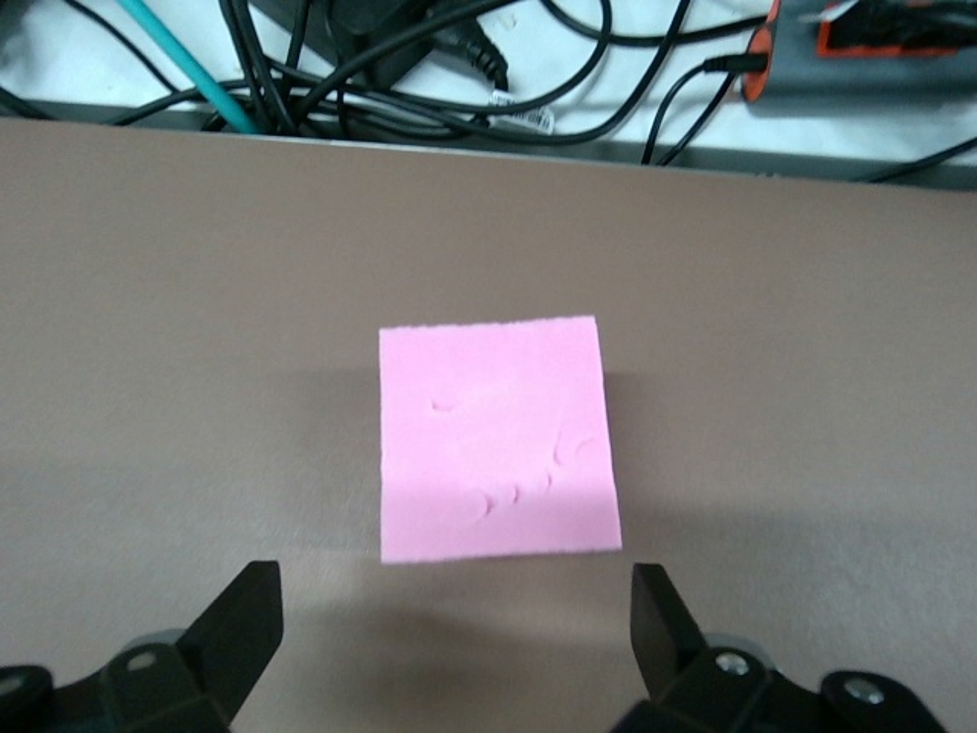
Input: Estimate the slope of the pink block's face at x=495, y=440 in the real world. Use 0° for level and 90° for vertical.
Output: 1 deg
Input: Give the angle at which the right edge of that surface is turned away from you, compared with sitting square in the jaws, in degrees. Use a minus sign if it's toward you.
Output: 1
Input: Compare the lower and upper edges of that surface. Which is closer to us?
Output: lower
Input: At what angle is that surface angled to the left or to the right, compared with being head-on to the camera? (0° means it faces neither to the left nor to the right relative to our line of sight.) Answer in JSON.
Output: {"direction": "right", "degrees": 1}
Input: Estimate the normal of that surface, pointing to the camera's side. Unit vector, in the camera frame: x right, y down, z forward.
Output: x=0.00, y=-0.30, z=-0.95
